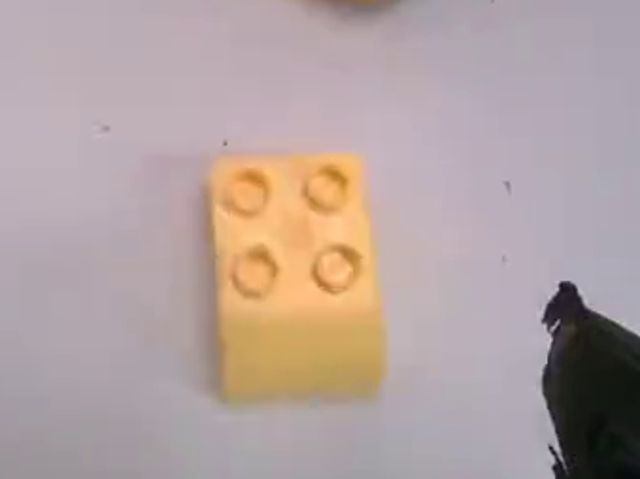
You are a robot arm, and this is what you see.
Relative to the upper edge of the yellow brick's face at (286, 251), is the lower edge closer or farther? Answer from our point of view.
closer
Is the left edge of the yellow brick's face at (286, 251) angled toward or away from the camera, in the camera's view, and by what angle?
toward by 7°
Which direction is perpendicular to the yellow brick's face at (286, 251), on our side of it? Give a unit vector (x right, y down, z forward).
x=0.17, y=-0.18, z=-0.97
